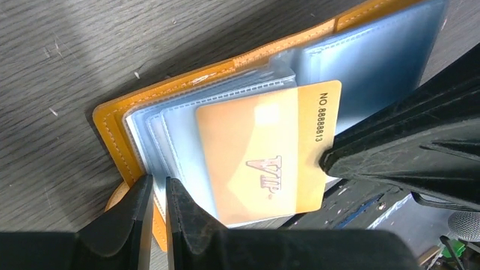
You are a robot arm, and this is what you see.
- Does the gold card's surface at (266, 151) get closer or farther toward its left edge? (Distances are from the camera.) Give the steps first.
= Normal (right, down, forward): [0.22, 0.62, -0.75]
Result: Closer.
